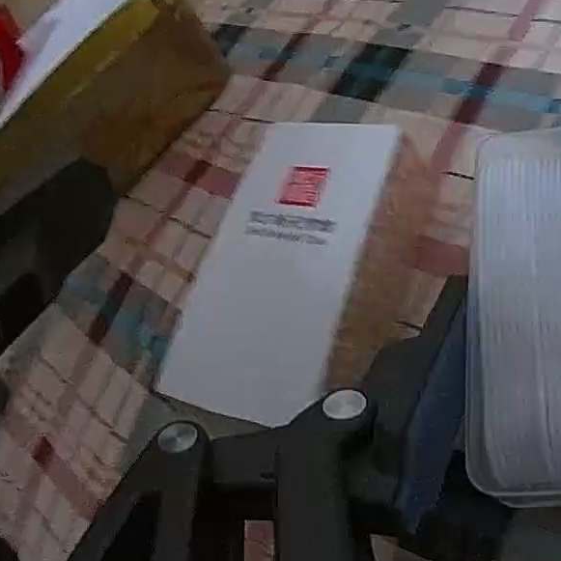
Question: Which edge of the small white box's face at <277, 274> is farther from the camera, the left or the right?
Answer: The left edge

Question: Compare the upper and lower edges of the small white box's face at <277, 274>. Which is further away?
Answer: The upper edge

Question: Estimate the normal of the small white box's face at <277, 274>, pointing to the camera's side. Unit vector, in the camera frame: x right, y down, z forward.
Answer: x=-0.47, y=-0.45, z=-0.76

